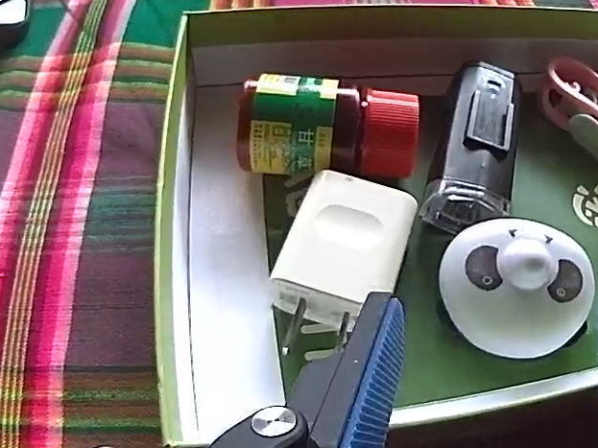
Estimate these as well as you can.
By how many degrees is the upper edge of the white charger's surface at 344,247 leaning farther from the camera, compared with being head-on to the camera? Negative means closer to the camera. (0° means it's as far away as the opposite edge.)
30
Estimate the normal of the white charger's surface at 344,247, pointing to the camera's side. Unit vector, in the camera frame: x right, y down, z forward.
x=-0.02, y=-0.54, z=-0.84
